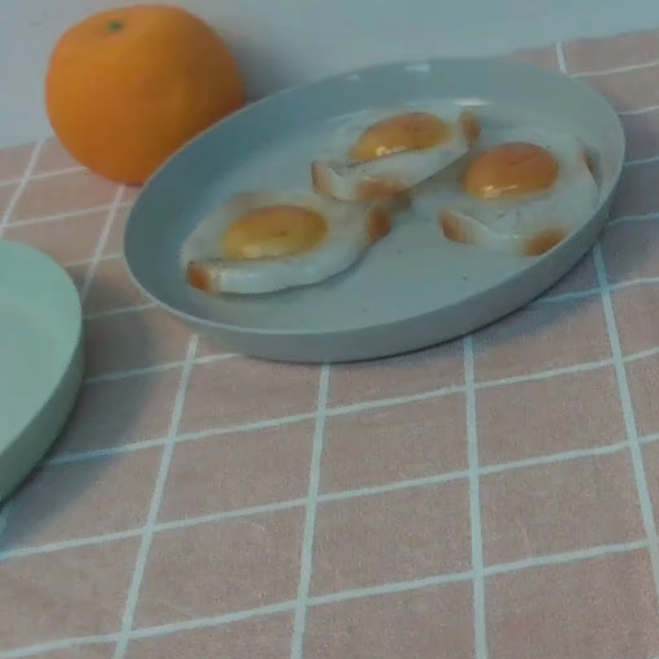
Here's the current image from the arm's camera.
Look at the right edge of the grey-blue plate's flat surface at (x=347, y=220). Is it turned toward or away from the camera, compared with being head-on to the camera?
Toward the camera

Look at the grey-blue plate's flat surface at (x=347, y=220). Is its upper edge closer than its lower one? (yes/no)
No

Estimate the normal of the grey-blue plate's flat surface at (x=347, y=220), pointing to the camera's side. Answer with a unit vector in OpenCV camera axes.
(-0.24, -0.76, -0.61)

